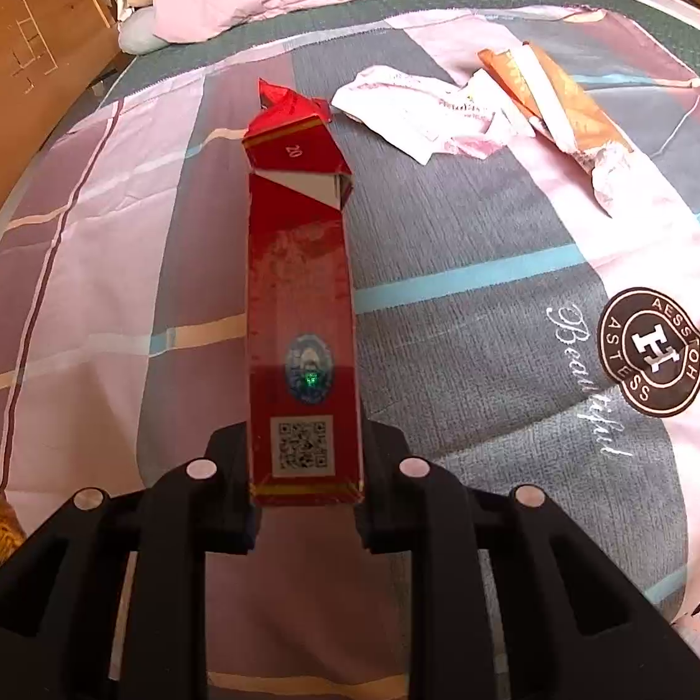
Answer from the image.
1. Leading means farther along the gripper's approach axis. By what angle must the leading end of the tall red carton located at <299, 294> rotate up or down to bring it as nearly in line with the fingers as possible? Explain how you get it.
Ends: upper <291, 81>; lower <309, 506>
Axis, lower to upper (right, down, forward): [-0.07, -0.99, 0.14]
Fingers: [-0.10, -0.38, 0.92]
Result: Turn it 59° down.
